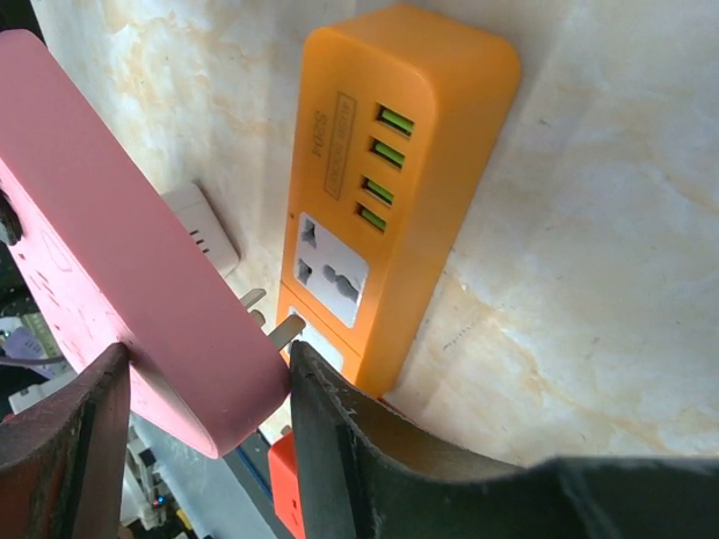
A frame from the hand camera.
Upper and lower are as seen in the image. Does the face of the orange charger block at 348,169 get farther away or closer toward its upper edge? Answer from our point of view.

closer

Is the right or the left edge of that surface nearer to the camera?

the right edge

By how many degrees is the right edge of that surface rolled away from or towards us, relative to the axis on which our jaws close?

towards us by 56 degrees

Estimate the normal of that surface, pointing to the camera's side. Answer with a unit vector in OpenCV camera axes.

(-0.70, 0.40, -0.60)

